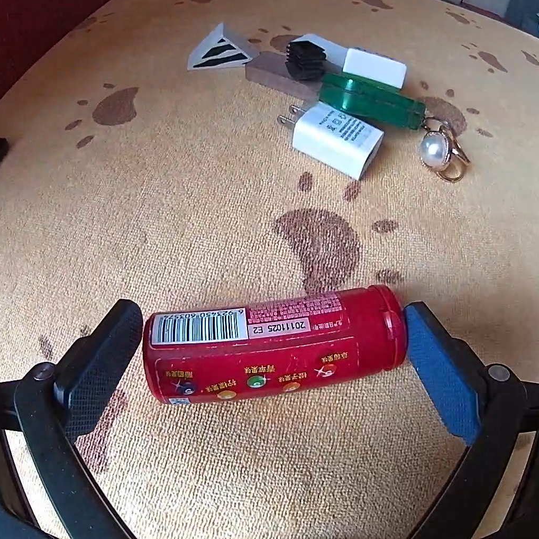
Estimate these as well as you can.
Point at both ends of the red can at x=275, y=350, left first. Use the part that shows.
x=144, y=364 and x=404, y=319
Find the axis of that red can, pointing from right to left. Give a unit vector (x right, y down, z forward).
[-0.98, 0.15, -0.10]
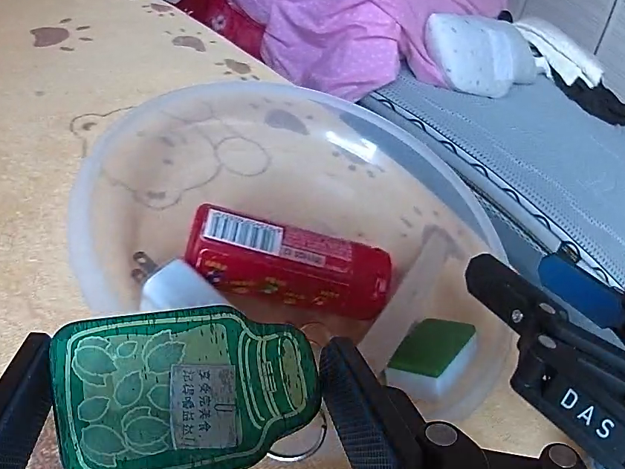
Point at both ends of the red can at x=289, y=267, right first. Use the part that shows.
x=391, y=292 and x=186, y=242
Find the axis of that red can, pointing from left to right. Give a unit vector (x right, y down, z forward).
[0.93, 0.24, 0.26]
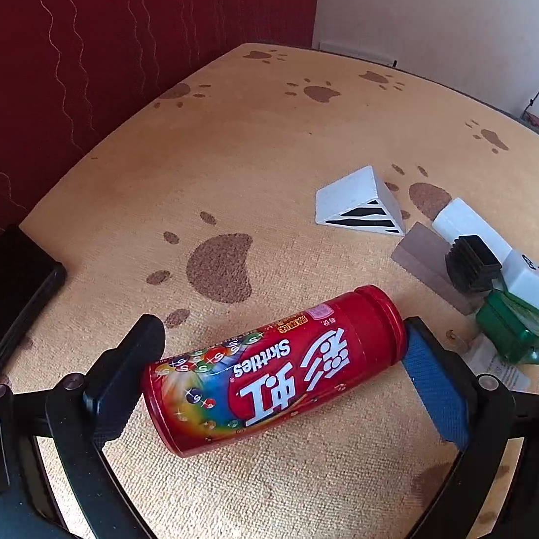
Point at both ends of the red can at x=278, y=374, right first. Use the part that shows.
x=398, y=311 and x=152, y=421
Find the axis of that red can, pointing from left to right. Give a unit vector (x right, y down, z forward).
[0.90, -0.33, 0.29]
